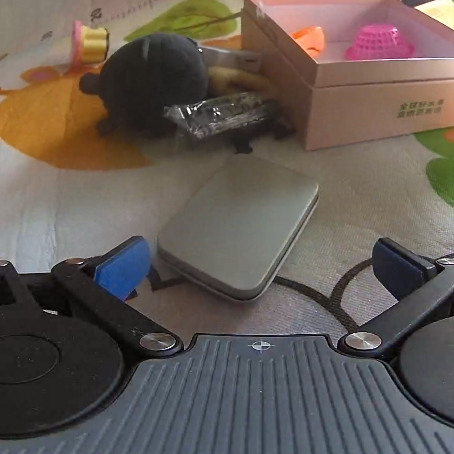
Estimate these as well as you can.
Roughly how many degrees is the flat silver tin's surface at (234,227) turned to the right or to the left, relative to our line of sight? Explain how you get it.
Normal (right, down, forward): [-0.05, -0.63, -0.78]
Result: 2 deg left.
